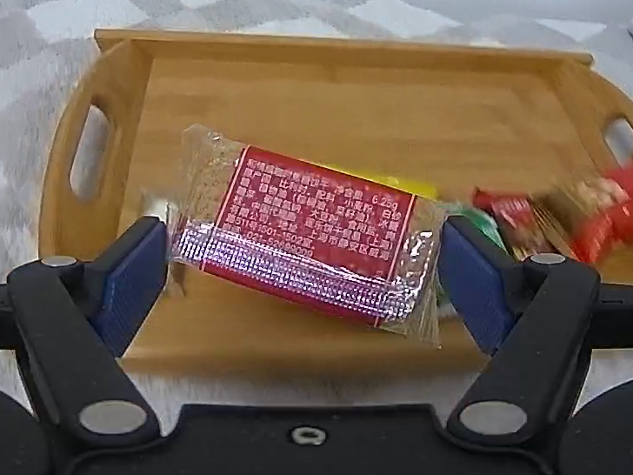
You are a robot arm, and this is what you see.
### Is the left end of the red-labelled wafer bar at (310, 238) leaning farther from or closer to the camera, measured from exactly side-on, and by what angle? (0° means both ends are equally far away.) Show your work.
Ends: left (164, 182); right (457, 287)
Axis, right to left (right, down, forward): [-0.93, -0.34, 0.12]
Result: farther by 8°

